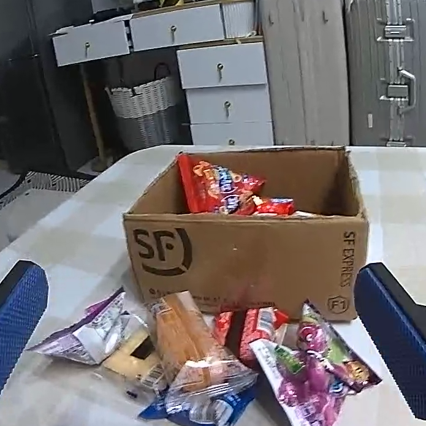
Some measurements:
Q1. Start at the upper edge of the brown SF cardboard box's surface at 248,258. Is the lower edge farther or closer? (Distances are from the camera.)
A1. farther

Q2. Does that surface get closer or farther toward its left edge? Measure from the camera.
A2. farther

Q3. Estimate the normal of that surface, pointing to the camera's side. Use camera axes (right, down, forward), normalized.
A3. (-0.28, 0.48, -0.84)

